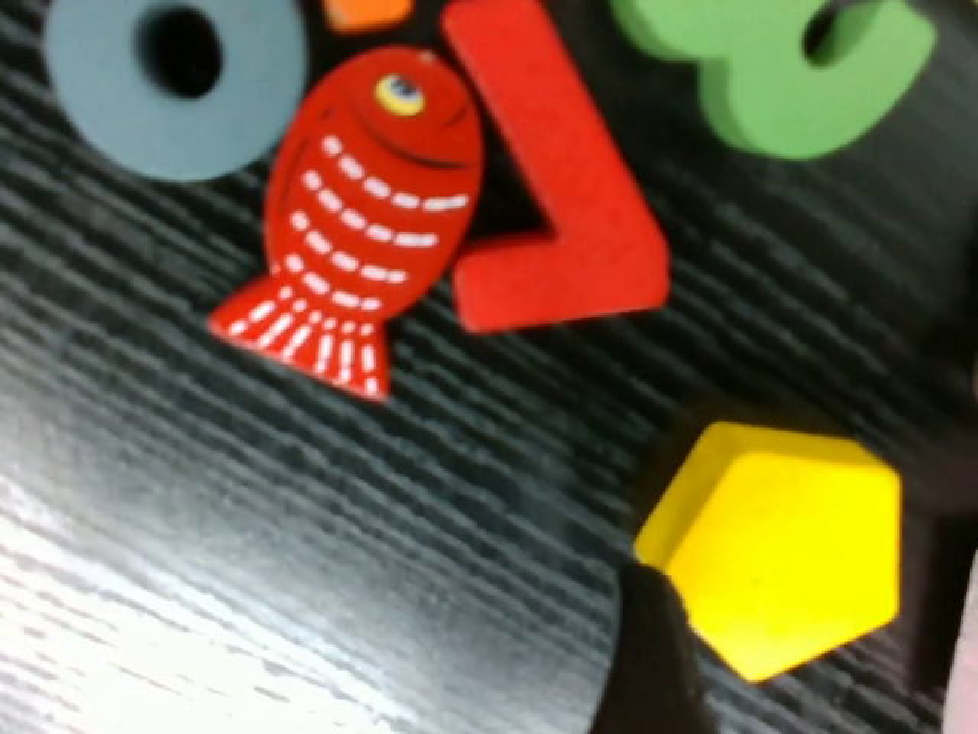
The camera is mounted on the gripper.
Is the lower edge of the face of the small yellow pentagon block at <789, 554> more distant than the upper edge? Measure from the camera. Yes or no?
Yes
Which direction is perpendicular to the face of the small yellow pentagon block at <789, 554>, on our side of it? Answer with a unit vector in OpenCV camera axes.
[0.06, 0.27, -0.96]
